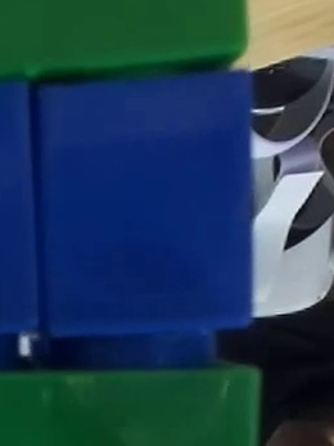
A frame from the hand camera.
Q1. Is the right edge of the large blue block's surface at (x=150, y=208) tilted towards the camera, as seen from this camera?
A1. No.

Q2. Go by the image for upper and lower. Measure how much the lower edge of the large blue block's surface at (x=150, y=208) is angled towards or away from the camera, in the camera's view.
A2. Towards by 6 degrees.

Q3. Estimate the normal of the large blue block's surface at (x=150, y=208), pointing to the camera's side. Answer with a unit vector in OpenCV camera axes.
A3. x=0.18, y=-0.09, z=-0.98

